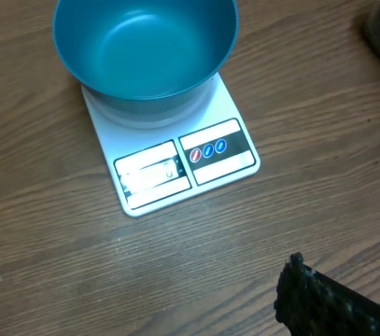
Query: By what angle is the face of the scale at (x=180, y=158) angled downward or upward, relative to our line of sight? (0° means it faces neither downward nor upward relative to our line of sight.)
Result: 14 degrees up
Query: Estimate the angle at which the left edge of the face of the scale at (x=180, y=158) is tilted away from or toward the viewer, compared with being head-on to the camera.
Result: 7 degrees toward
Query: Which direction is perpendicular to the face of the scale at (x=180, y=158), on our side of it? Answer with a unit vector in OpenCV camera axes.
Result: x=0.15, y=-0.20, z=-0.97
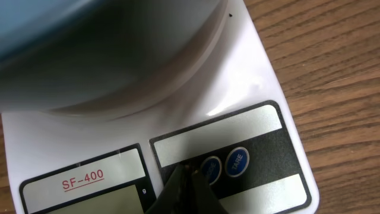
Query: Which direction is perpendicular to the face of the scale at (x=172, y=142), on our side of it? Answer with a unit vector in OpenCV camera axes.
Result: x=-0.05, y=-0.10, z=-0.99
